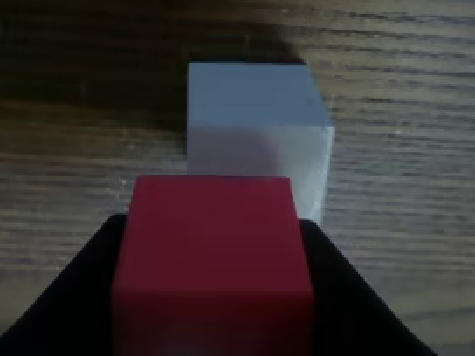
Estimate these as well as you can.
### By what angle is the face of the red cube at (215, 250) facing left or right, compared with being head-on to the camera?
right by 3 degrees

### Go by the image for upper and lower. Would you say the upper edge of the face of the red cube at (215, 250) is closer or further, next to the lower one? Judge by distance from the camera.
further

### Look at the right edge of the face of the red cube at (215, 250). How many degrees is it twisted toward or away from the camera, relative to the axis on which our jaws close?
0 degrees

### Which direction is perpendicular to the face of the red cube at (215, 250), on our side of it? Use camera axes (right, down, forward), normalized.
x=0.06, y=-0.80, z=-0.60

